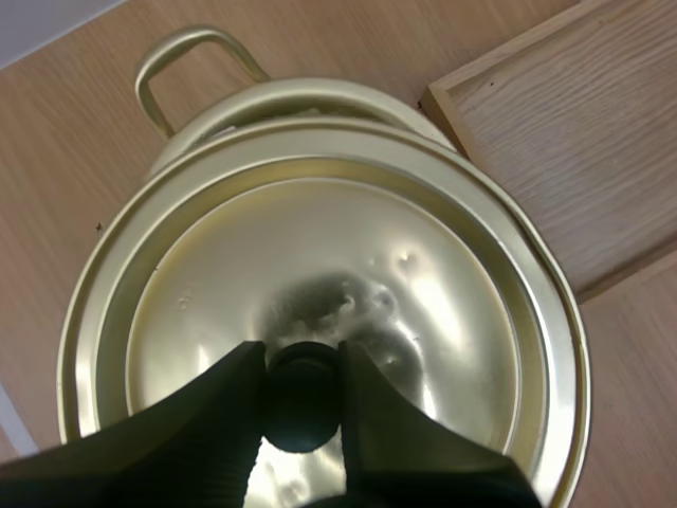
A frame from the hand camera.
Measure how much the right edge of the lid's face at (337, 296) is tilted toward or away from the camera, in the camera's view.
toward the camera by 5°
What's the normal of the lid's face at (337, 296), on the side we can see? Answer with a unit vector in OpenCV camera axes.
[-0.08, 0.04, -1.00]
